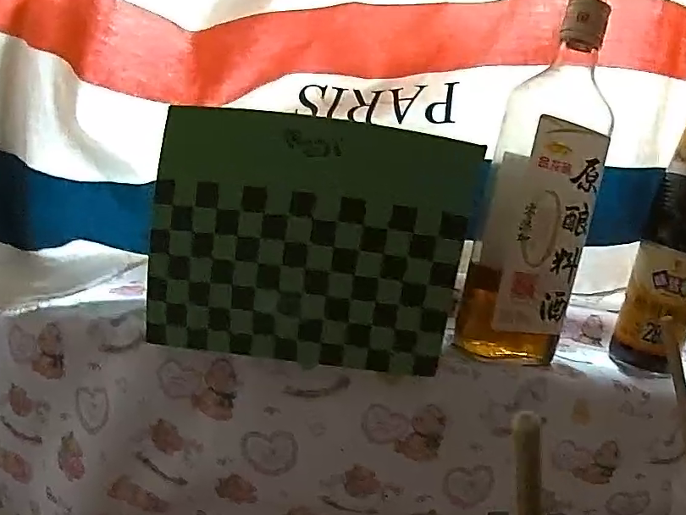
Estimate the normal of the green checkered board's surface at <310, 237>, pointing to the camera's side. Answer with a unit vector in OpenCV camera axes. [-0.06, 0.18, -0.98]
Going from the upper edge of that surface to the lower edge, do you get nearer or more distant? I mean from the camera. more distant
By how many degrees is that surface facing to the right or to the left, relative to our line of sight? left by 7°
